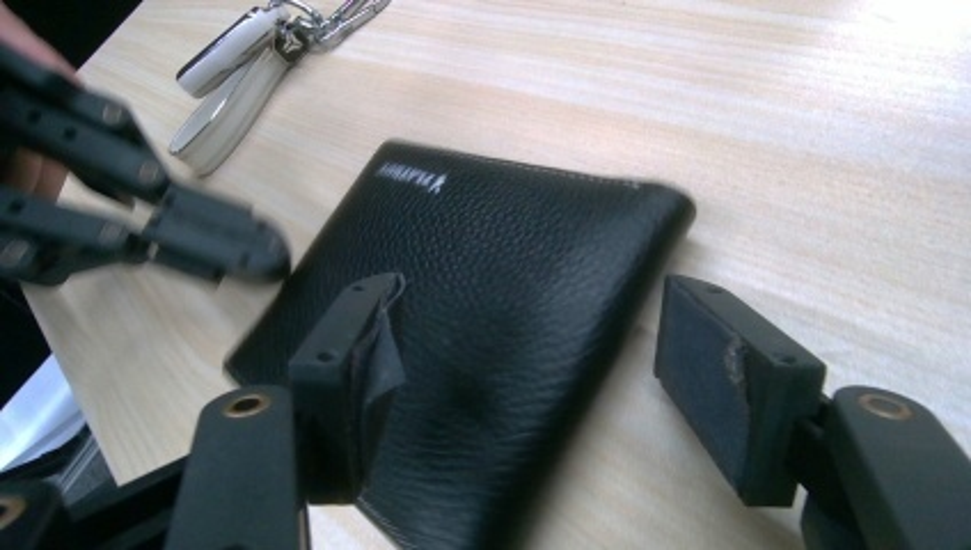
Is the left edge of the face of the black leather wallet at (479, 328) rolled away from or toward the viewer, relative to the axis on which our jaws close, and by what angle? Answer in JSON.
{"direction": "away", "degrees": 25}
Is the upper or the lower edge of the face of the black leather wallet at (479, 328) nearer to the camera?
The lower edge
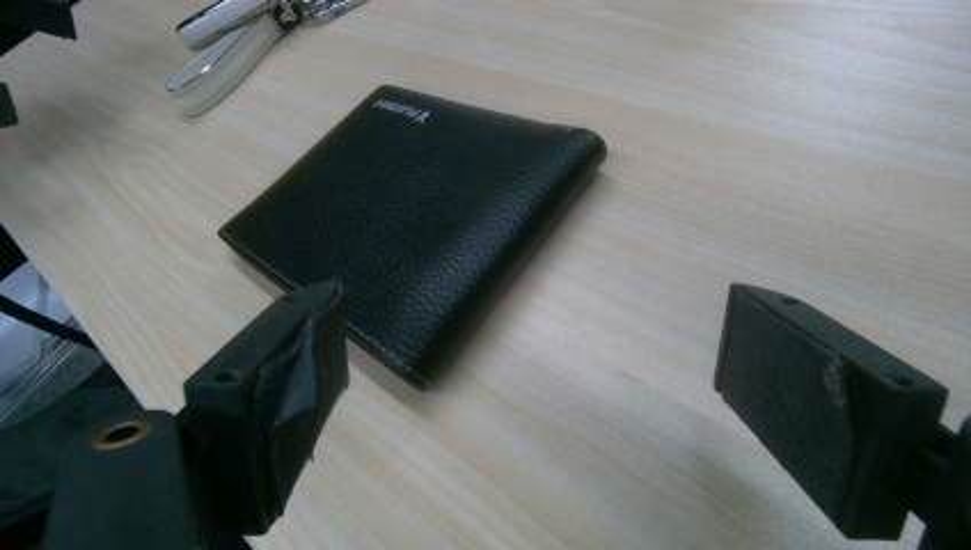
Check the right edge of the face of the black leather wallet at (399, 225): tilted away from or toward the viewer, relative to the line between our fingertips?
Toward
